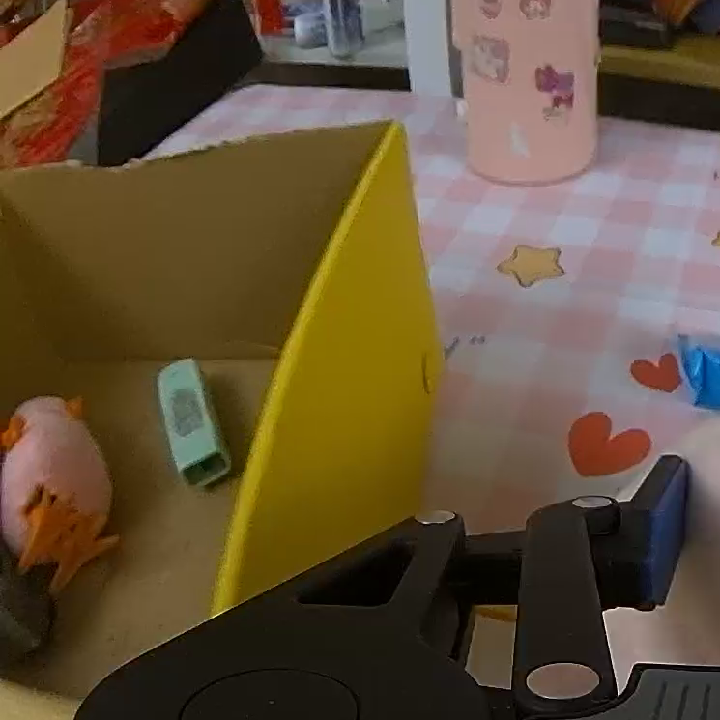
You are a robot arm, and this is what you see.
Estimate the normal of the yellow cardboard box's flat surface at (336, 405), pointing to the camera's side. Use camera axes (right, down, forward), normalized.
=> (0.94, -0.03, -0.34)
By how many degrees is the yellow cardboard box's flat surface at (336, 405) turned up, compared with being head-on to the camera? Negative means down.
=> 3
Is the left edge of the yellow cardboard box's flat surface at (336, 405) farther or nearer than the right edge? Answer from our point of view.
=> nearer
